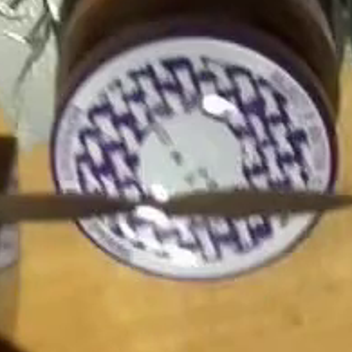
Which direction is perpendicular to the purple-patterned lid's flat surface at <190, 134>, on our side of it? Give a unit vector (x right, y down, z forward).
(-0.03, 0.57, -0.82)

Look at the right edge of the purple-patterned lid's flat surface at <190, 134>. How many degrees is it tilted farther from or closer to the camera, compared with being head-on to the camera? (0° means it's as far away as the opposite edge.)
closer by 1 degree

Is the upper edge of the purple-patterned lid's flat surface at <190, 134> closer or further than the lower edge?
closer

